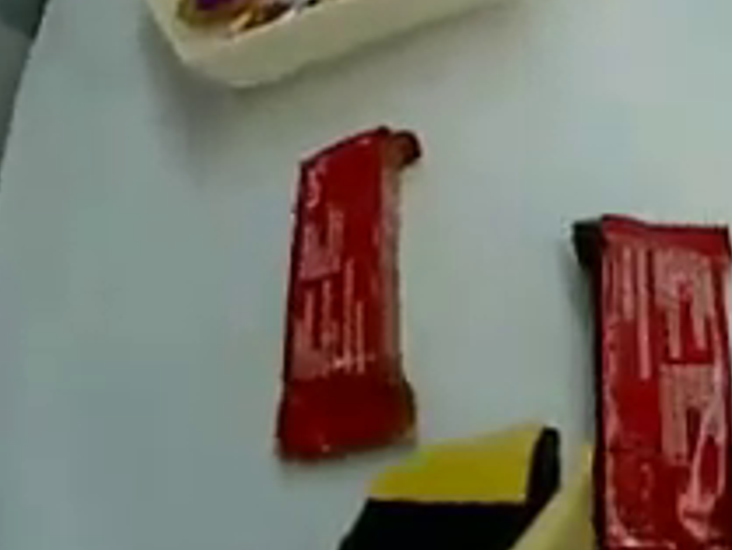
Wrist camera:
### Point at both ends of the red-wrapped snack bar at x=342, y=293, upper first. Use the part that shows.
x=346, y=123 and x=350, y=463

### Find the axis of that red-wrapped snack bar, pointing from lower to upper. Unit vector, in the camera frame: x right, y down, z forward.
[-0.01, -0.86, 0.50]

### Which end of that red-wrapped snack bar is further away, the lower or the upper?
upper

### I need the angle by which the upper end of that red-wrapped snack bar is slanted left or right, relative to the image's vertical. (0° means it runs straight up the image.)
1 degree left

